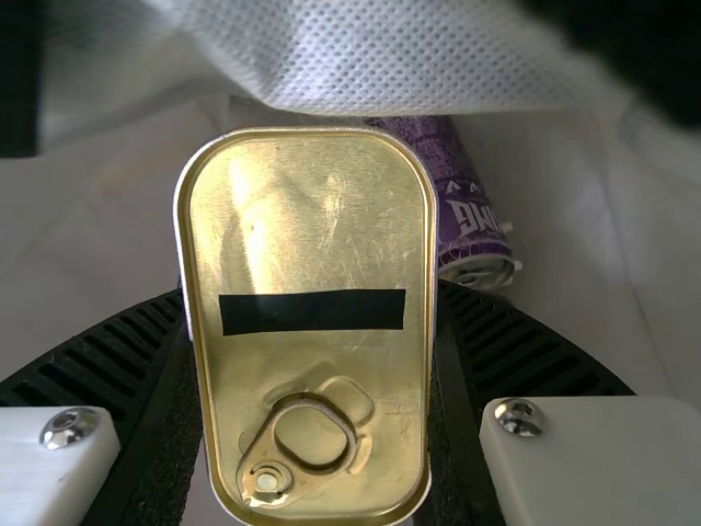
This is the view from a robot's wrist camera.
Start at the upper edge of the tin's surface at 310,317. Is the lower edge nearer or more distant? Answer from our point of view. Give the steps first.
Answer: Normal (right, down, forward): (0.02, 0.16, -0.99)
Result: more distant
